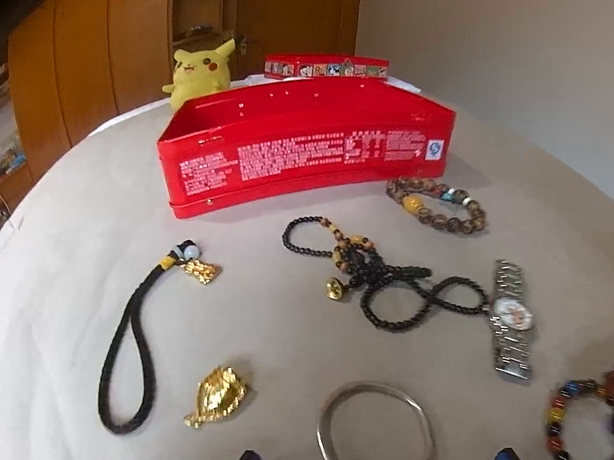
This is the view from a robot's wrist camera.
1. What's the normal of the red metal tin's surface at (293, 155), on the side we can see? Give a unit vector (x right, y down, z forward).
[0.25, 0.50, -0.83]
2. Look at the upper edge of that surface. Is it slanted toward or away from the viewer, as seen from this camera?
Toward the viewer
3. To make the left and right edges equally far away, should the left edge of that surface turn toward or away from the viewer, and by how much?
Turn it away from the viewer by 12°
